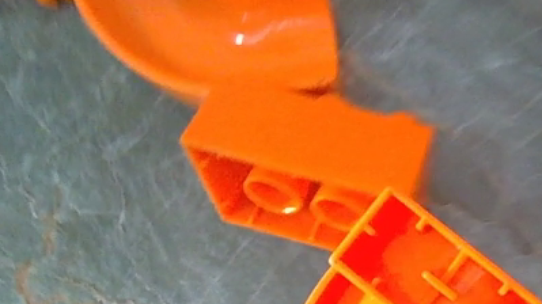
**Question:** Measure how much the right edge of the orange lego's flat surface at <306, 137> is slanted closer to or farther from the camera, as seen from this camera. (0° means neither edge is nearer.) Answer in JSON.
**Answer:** {"direction": "closer", "degrees": 10}

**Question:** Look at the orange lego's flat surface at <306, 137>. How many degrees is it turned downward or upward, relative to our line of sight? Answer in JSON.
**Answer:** {"direction": "up", "degrees": 38}

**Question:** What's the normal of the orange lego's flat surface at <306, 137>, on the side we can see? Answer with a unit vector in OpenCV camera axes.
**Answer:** [-0.20, -0.59, -0.78]

